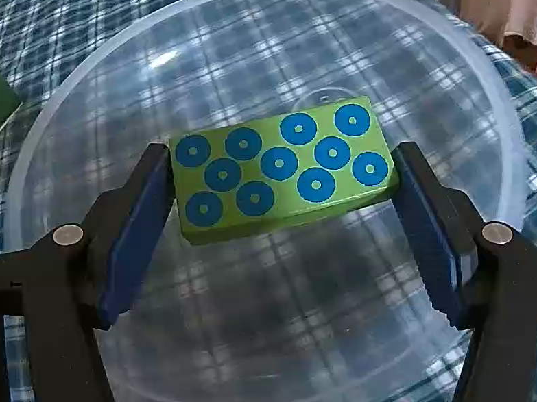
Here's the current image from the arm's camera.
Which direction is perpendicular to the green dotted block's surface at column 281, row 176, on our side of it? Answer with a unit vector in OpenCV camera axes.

x=-0.06, y=-0.28, z=-0.96

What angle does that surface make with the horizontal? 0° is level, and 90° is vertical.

15°

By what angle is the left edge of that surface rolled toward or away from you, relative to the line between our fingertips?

2° away

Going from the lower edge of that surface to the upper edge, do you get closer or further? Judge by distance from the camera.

Further

